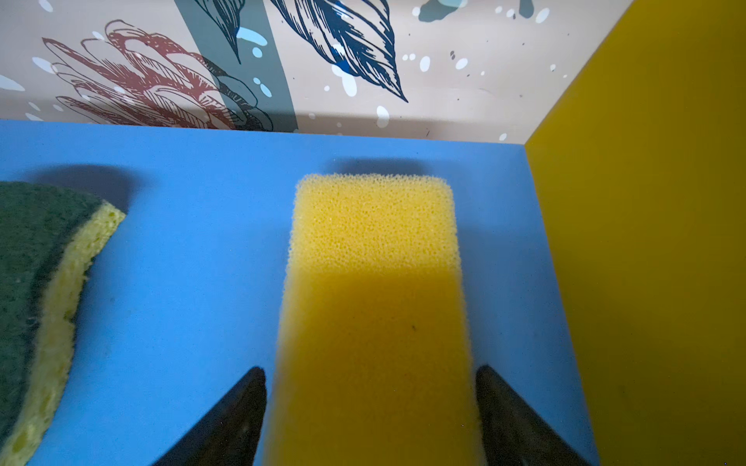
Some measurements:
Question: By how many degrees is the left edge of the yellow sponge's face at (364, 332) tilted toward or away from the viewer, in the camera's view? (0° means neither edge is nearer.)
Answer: 0 degrees.

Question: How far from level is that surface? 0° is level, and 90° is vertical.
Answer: 1 degree.

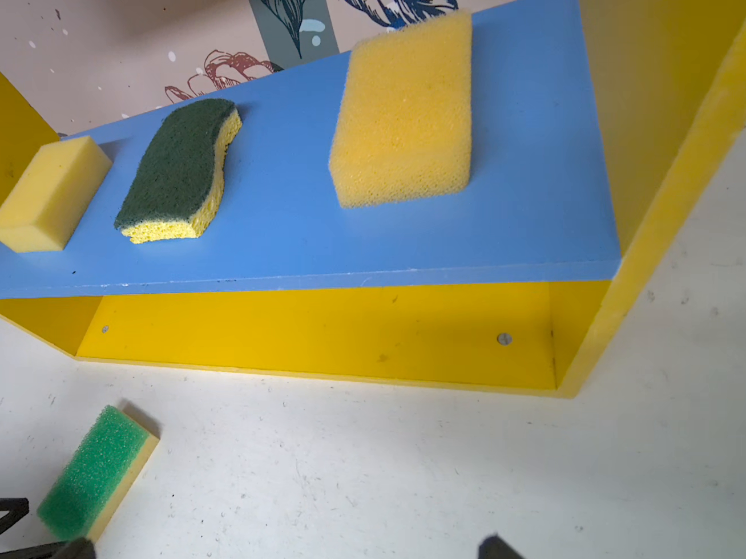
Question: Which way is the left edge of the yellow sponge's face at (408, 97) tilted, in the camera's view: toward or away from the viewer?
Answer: Away.

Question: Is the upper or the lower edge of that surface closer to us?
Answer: Lower.

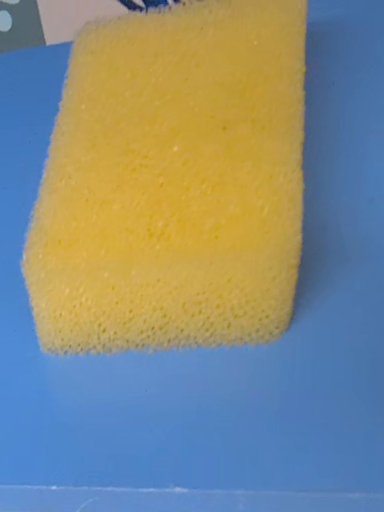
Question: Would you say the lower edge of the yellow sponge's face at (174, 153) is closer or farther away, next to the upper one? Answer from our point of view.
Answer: Closer.

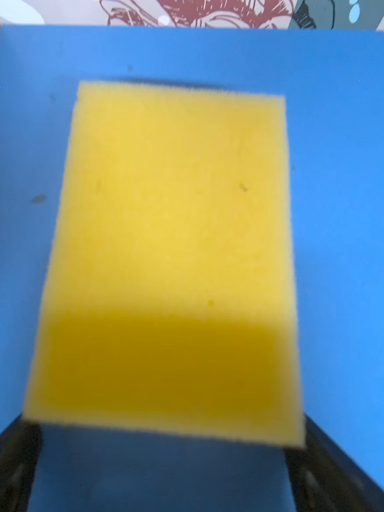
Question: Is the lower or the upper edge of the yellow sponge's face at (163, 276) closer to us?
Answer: Lower.

